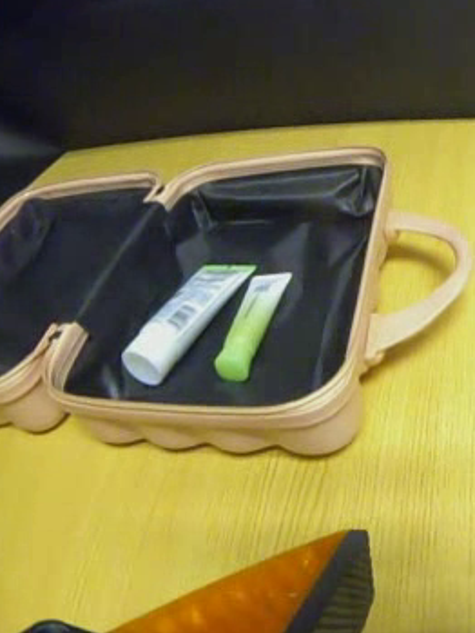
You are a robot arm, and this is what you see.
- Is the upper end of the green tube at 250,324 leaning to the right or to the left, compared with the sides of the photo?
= Right
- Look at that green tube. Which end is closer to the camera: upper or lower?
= Lower
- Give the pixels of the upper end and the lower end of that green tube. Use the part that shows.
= 275,269 and 227,379
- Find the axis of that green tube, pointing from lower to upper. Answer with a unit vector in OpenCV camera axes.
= (0.29, -0.68, 0.67)
